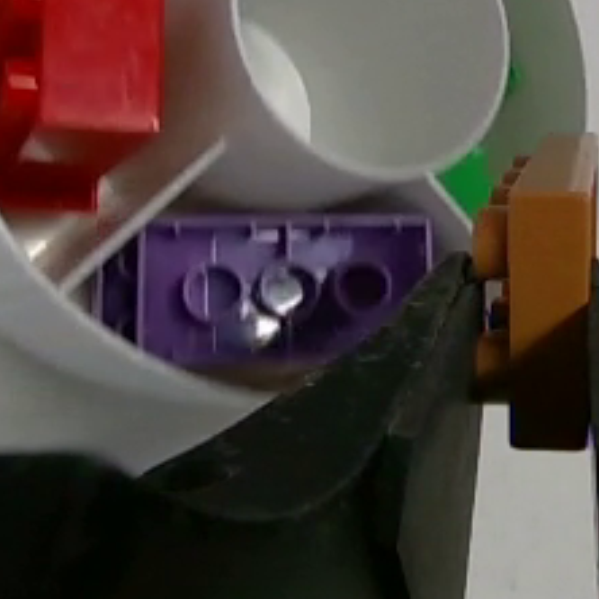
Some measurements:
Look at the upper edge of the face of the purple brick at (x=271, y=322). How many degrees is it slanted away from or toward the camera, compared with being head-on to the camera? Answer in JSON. {"direction": "toward", "degrees": 1}
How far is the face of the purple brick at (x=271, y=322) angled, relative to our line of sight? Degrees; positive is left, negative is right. -3
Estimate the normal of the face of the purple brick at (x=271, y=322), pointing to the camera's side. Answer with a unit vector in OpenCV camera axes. x=0.08, y=0.00, z=-1.00
